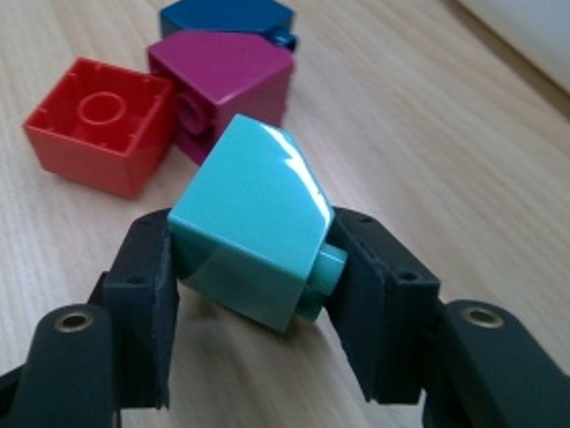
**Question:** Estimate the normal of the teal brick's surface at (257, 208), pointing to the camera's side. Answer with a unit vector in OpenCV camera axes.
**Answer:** [0.19, -0.46, -0.87]

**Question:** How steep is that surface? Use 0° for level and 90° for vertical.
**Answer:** 6°

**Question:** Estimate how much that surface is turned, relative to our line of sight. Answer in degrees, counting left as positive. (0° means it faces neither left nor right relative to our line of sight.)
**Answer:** -9

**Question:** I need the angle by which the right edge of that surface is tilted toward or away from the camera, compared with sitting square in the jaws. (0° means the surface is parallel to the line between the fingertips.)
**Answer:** 2° away from the camera

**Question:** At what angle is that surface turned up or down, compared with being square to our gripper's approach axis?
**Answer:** 45° up

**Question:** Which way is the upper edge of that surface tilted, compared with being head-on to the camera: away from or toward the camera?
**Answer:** away from the camera

